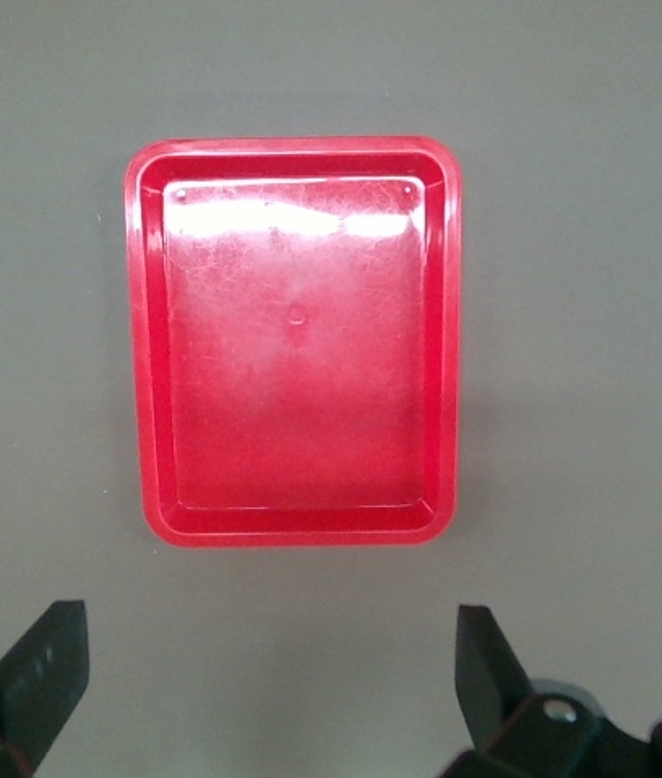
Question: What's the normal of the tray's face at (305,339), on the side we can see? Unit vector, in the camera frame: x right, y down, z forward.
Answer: [0.02, 0.15, -0.99]

